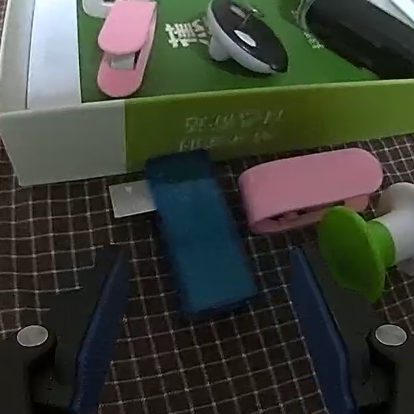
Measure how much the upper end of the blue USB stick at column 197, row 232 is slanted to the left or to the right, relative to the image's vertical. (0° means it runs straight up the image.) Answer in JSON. {"direction": "left", "degrees": 19}
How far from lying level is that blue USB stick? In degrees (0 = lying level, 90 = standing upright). 3°
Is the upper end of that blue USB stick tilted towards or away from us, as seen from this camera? away
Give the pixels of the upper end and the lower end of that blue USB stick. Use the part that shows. column 169, row 152 and column 226, row 312
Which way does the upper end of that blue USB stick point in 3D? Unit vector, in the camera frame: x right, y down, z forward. (-0.32, -0.87, 0.36)
